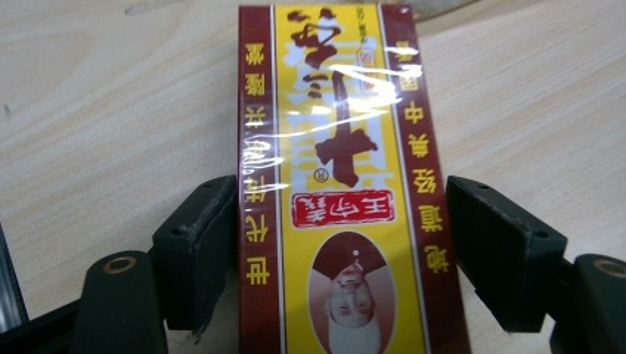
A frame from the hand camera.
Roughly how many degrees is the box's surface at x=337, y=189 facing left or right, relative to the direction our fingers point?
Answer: right by 4°
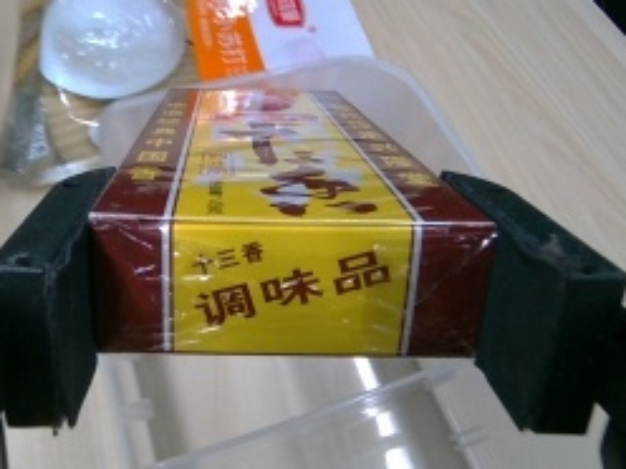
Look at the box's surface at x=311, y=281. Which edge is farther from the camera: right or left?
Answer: the right edge
